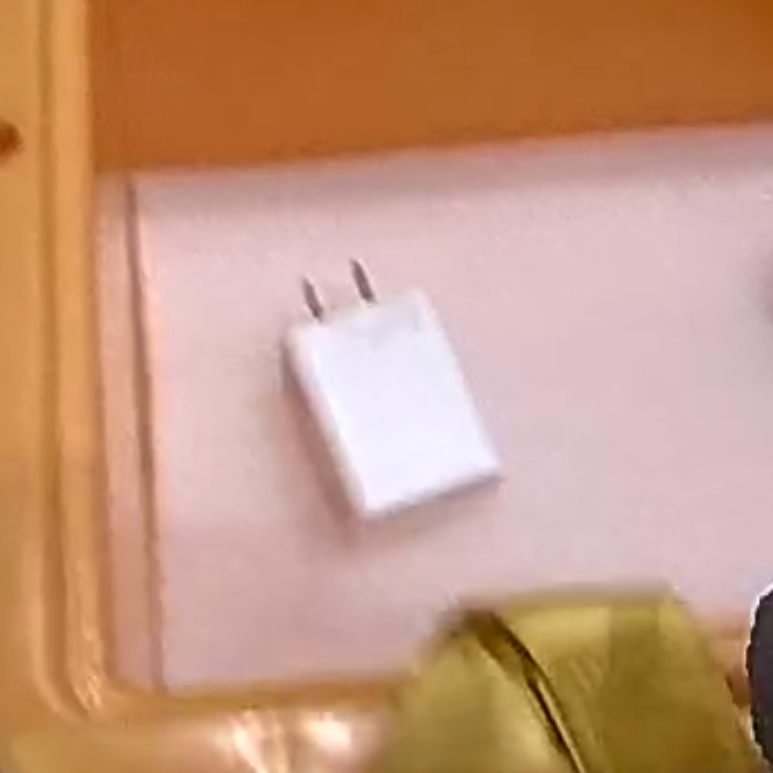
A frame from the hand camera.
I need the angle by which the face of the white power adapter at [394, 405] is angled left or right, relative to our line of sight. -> 7° right
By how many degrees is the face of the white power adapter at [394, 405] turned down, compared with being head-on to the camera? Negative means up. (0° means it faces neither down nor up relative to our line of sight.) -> -21
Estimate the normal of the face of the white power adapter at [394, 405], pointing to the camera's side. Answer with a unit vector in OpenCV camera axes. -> x=0.11, y=-0.37, z=-0.92
